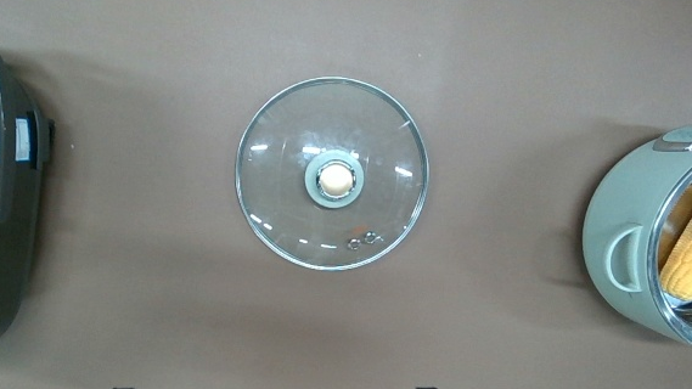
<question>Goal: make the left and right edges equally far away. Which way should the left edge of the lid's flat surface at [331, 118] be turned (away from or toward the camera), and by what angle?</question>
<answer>Turn it away from the camera by 4°</answer>
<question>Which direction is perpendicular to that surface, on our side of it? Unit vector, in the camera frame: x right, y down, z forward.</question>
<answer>x=0.10, y=0.10, z=-0.99</answer>
